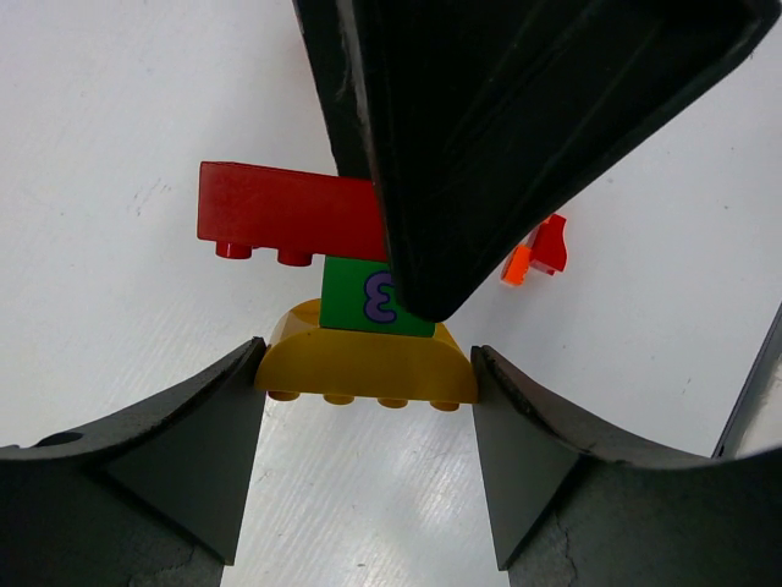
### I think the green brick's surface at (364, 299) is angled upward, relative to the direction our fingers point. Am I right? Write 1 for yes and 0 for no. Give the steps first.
Normal (right, down, forward): [0.09, 0.22, -0.97]
Fingers: [0.01, -0.77, 0.64]
Result: 1

